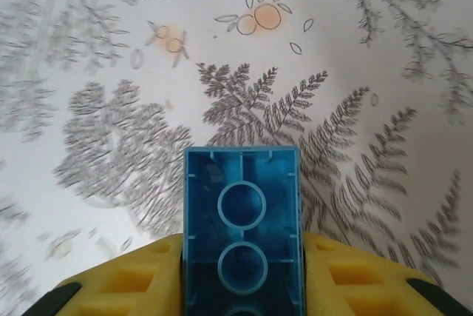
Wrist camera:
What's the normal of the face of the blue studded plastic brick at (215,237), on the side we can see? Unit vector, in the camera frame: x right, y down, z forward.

(-0.03, -0.14, -0.99)

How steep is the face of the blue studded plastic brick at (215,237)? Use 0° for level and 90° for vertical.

3°.

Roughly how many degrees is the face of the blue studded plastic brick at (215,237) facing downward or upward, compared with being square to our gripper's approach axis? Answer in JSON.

{"direction": "up", "degrees": 37}

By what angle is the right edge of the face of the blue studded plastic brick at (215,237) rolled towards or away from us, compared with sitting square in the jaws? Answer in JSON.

{"direction": "towards", "degrees": 1}

